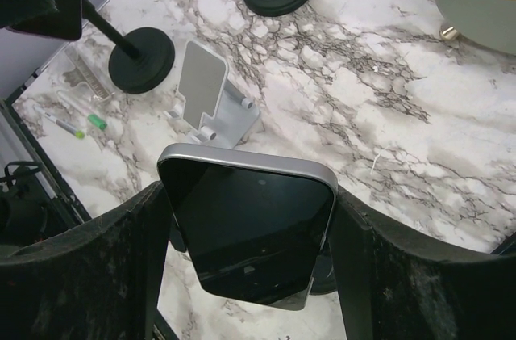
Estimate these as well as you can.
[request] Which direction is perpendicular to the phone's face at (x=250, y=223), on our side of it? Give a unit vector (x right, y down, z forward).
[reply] [-0.17, 0.70, -0.70]
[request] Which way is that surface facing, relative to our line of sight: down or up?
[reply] Down.
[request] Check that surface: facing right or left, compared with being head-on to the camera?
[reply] Left.
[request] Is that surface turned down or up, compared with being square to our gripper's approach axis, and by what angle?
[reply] Up by 9°.
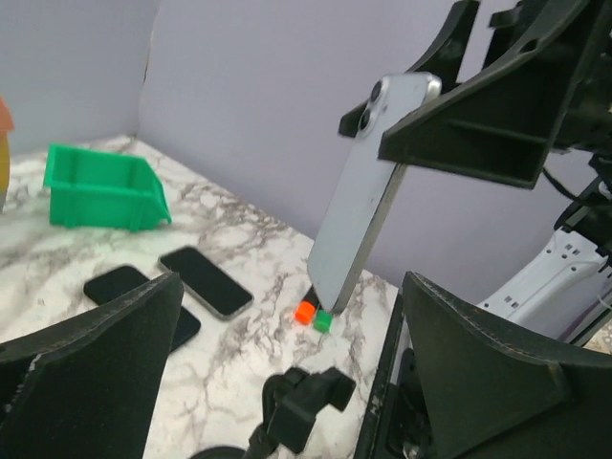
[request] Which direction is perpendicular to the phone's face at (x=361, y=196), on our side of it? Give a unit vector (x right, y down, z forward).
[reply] [-0.92, -0.24, -0.31]
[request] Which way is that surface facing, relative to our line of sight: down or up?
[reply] Up.
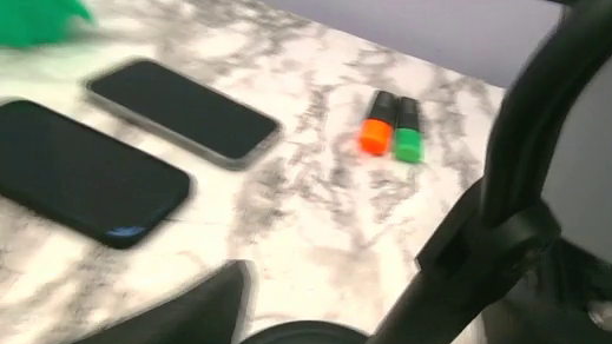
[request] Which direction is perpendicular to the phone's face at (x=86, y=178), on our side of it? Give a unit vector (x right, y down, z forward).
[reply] [0.18, -0.75, -0.64]
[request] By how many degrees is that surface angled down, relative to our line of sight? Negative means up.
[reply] -48
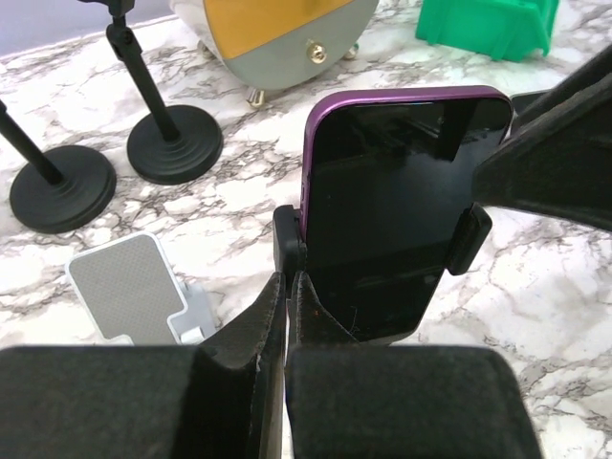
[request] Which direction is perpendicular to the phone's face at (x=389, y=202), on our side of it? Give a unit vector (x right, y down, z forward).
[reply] [0.22, 0.66, -0.71]
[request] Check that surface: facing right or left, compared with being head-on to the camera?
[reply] Right.
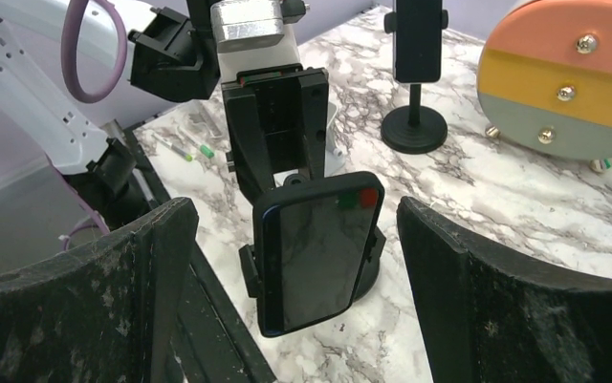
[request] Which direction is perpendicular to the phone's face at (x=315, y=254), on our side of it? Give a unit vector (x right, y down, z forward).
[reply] [0.29, 0.66, -0.70]
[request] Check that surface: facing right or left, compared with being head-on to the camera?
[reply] Right.
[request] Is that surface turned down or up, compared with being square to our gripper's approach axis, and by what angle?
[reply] Up by 11°.
